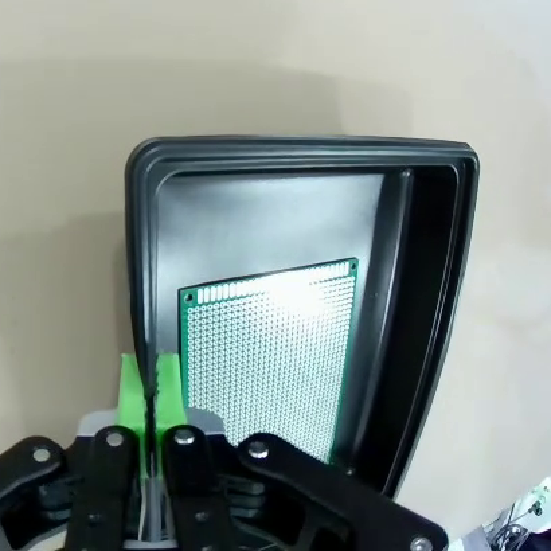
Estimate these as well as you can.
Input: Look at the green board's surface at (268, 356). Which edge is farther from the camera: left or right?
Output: the right edge
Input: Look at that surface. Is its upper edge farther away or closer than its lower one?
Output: closer
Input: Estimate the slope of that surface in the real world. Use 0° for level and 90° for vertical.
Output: 3 deg
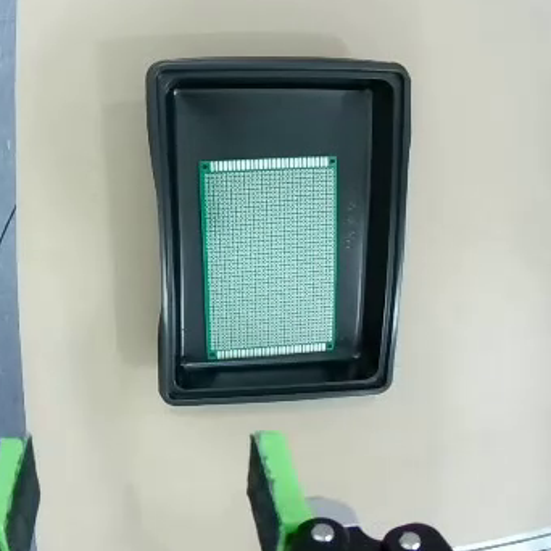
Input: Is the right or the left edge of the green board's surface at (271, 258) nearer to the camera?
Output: the left edge
